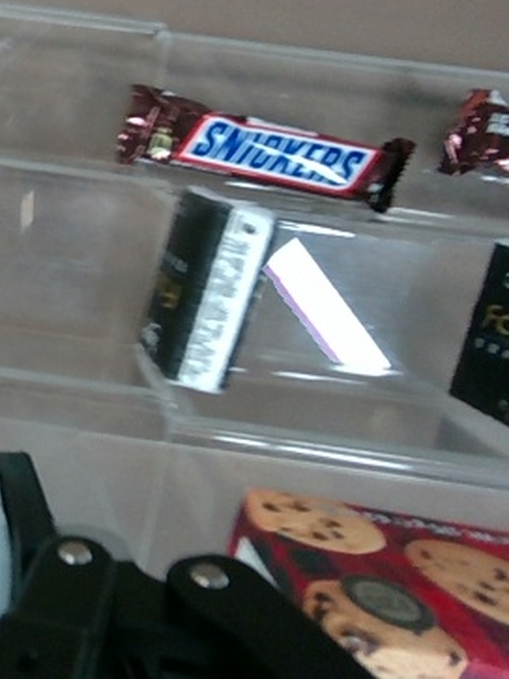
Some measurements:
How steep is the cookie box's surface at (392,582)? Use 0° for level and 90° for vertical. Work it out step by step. Normal (right, down, forward): [0.21, -0.95, -0.24]
Up: [0.36, 0.26, -0.90]
Result: 87 degrees
